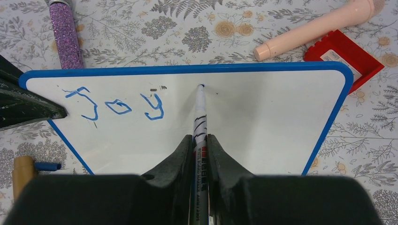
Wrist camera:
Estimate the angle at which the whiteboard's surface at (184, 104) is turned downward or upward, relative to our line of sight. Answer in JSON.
{"direction": "down", "degrees": 40}
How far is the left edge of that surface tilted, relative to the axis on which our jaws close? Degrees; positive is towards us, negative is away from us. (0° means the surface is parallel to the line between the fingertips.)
-3
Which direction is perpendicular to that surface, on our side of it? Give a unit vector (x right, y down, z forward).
(-0.06, 0.67, -0.74)
